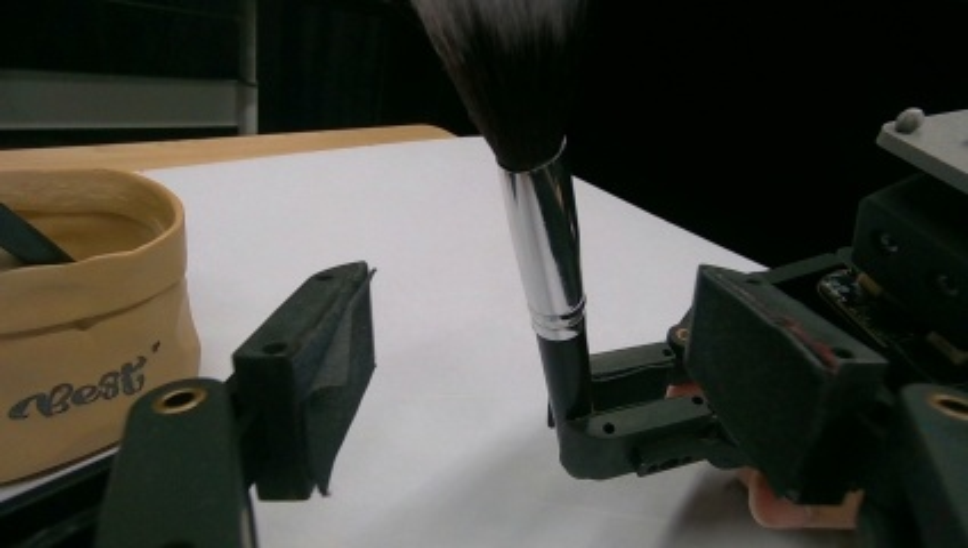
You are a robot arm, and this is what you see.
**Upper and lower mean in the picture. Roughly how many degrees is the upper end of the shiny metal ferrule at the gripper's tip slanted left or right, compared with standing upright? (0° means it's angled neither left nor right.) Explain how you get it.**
Ends: upper (x=533, y=152); lower (x=560, y=340)
Axis, lower to upper (right, down, forward): [-0.19, -0.73, -0.66]
Up: [0.24, -0.83, -0.50]
Result: Left by 22°

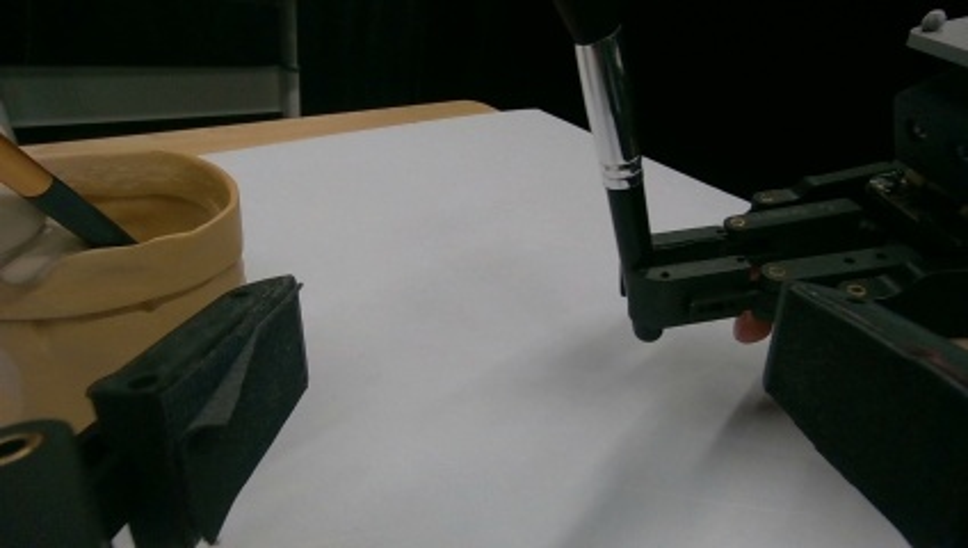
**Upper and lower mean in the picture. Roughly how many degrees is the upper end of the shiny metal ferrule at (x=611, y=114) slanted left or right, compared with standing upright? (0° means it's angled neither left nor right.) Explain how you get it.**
Ends: upper (x=595, y=35); lower (x=625, y=188)
Axis, lower to upper (right, down, forward): [-0.32, -0.76, -0.57]
Up: [0.18, -0.81, -0.55]
Result: Left by 28°

